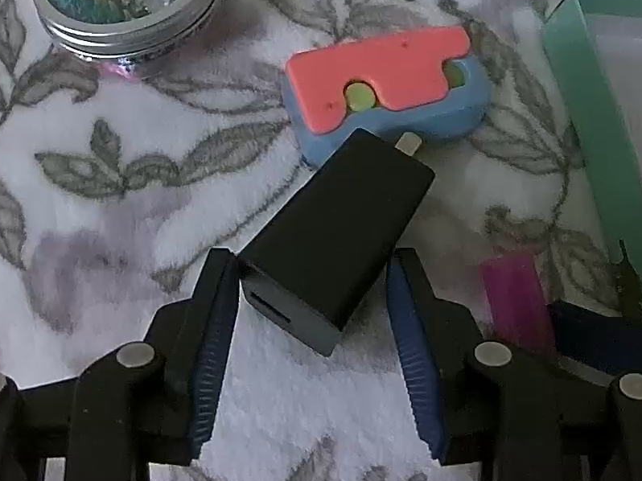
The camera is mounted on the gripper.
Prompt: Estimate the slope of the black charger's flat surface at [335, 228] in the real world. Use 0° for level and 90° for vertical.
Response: 15°

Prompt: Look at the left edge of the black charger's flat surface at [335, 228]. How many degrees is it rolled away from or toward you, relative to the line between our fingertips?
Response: 5° toward

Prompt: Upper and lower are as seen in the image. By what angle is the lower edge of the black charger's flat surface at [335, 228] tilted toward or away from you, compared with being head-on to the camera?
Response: 29° toward

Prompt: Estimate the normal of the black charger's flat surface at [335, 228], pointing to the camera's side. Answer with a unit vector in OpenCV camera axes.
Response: (0.12, -0.46, -0.88)

